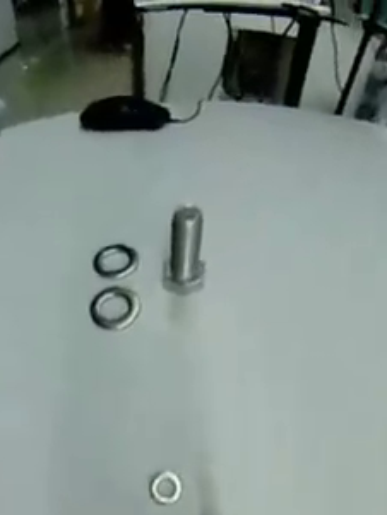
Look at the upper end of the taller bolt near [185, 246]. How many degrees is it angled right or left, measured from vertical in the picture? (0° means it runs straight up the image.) right by 1 deg
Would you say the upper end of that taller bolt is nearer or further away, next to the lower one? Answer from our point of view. nearer
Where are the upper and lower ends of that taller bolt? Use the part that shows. [186, 206] and [185, 286]
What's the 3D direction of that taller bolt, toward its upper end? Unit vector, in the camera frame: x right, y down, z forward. x=0.03, y=-0.69, z=-0.72
